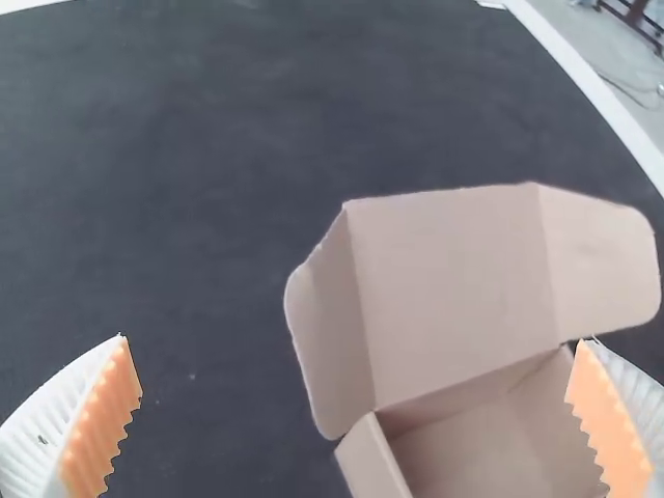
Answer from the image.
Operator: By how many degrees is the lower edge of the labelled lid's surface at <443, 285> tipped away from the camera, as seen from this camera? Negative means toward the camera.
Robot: -3
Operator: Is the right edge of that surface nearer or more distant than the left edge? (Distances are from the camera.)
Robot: More distant.
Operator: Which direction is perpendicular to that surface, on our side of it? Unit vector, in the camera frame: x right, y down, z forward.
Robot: x=0.41, y=-0.10, z=-0.91
